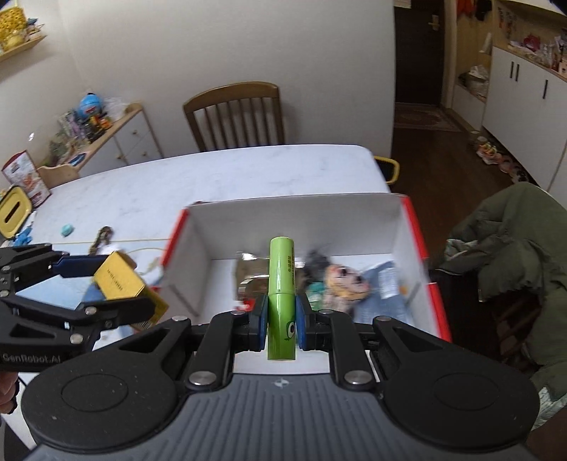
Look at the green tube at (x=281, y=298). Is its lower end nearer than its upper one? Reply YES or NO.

YES

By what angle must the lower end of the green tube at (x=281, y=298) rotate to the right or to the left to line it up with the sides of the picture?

0 degrees.

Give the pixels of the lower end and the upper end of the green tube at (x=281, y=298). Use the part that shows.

(x=281, y=359) and (x=281, y=236)

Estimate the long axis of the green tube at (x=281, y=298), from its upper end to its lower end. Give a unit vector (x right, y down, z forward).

[0.01, 0.81, -0.58]

